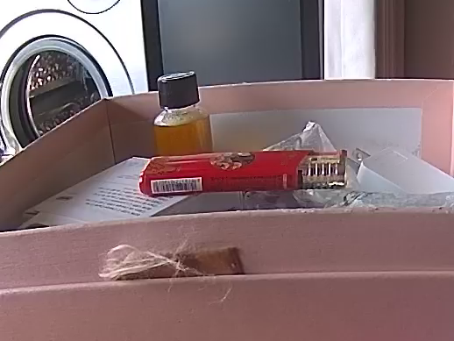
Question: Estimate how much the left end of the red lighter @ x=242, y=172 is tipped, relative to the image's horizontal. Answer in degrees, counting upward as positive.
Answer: -3

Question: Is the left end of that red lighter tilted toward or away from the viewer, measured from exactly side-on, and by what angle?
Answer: 8 degrees away

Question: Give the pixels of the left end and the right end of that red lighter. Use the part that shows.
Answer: x=138, y=179 and x=347, y=169

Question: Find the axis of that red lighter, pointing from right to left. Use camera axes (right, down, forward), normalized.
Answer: x=-0.99, y=0.04, z=0.17

